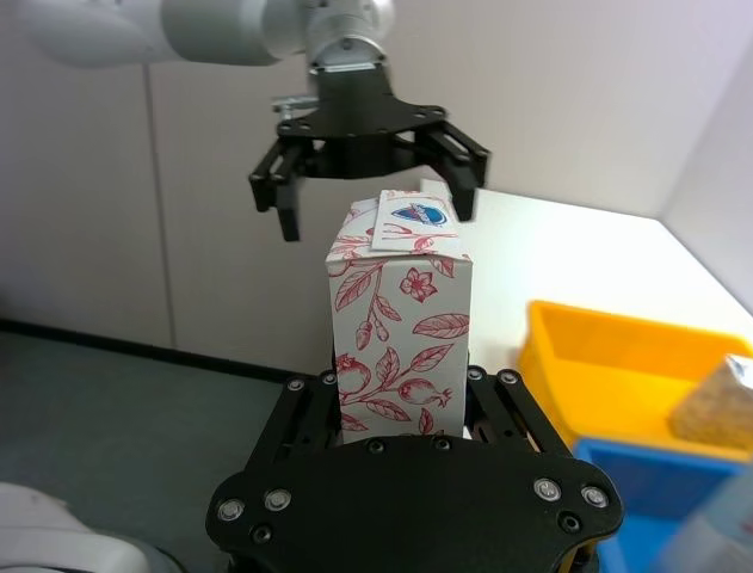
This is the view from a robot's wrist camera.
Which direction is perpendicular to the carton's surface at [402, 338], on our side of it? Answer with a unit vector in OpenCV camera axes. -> x=-0.03, y=0.44, z=-0.90
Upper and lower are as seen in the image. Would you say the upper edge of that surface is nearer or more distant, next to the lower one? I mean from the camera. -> nearer
